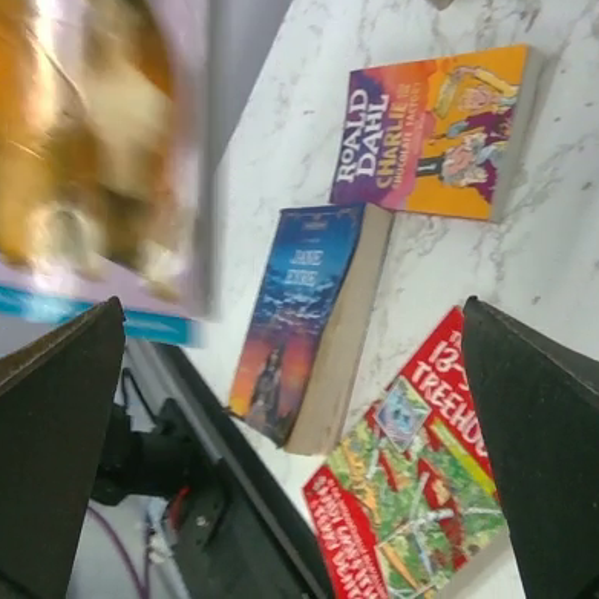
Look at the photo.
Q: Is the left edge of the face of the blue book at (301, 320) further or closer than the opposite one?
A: further
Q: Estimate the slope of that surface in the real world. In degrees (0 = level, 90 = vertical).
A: 5 deg
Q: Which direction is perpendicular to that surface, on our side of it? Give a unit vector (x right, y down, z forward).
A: x=-0.83, y=-0.26, z=-0.50
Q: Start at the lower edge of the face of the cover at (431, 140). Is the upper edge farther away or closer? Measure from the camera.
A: farther away
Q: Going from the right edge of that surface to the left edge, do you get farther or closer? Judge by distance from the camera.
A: farther
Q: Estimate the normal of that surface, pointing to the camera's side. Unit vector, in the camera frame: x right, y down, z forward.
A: x=-0.81, y=-0.12, z=-0.57
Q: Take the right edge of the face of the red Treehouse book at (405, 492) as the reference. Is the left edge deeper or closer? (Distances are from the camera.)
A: deeper
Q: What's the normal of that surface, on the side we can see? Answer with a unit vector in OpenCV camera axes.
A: x=-0.80, y=-0.28, z=-0.53
